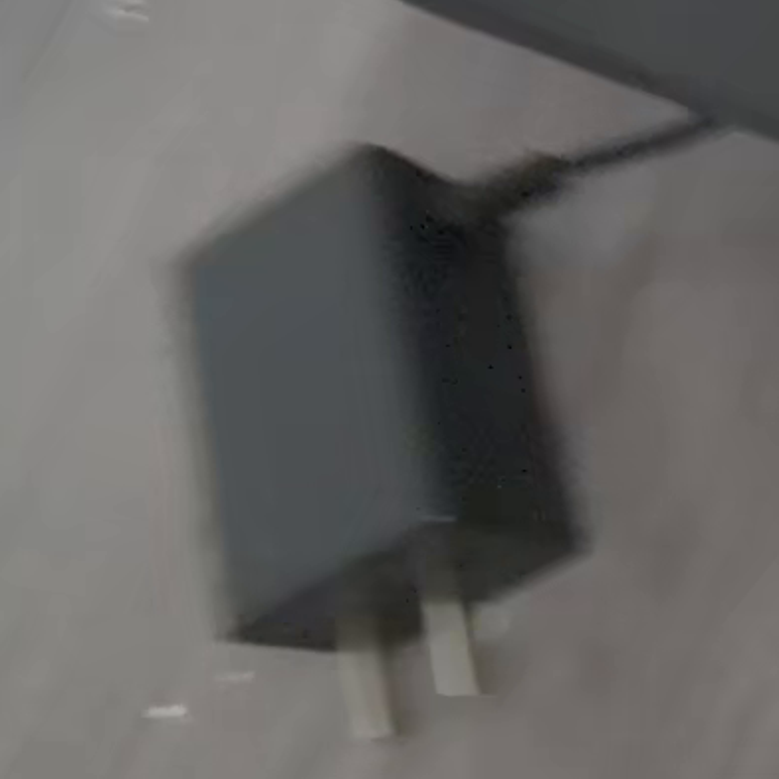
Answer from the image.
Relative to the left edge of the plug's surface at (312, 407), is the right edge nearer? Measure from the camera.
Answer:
yes
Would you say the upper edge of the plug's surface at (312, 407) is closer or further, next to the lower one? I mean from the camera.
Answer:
further
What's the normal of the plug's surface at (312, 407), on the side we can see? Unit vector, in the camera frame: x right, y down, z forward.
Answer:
x=-0.69, y=-0.29, z=-0.66
